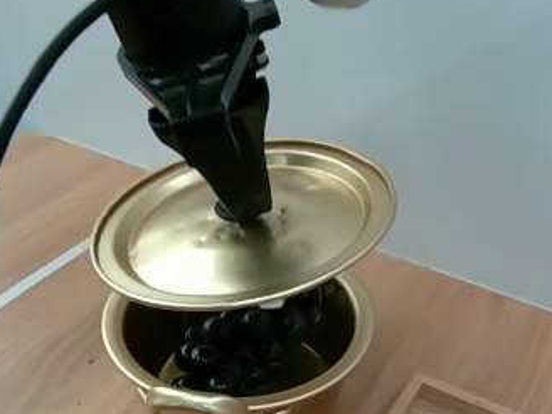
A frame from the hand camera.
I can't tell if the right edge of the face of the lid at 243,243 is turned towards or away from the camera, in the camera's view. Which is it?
Towards the camera.
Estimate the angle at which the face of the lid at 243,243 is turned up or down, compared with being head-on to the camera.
Up by 53 degrees.
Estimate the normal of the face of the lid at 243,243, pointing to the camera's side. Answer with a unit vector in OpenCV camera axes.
[-0.08, -0.83, -0.56]
